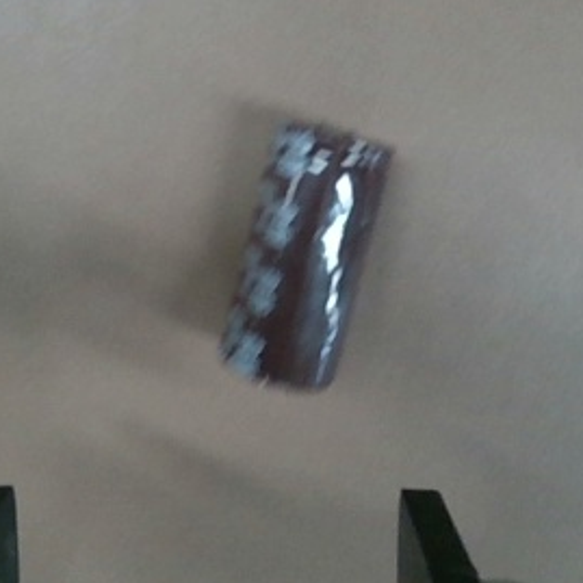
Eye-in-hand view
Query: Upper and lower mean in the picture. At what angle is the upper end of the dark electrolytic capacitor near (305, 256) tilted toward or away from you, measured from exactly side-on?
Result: 7 degrees toward
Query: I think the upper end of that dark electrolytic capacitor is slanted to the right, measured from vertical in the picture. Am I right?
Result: Yep
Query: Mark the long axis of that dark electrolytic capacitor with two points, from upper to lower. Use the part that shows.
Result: (332, 127) and (278, 385)
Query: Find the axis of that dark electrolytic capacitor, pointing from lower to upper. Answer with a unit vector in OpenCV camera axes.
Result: [0.20, -0.96, -0.17]
